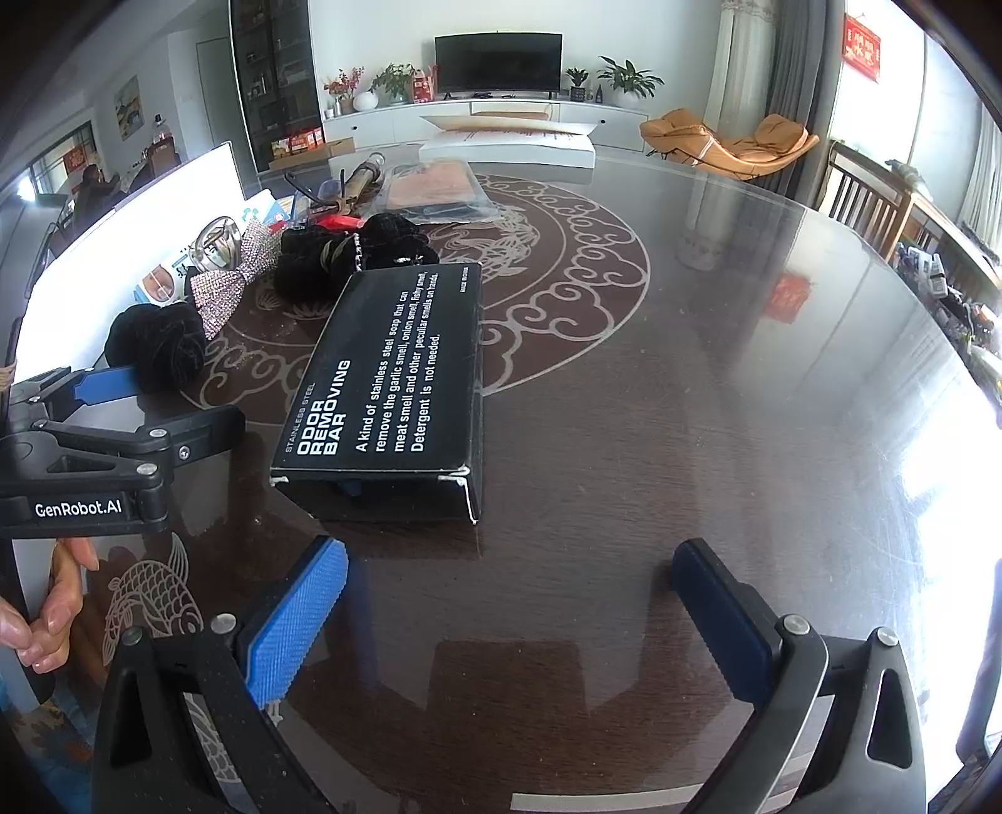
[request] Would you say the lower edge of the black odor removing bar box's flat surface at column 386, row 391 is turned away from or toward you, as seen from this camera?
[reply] toward
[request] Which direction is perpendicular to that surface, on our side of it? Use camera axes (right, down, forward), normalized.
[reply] x=-0.01, y=-0.63, z=-0.77
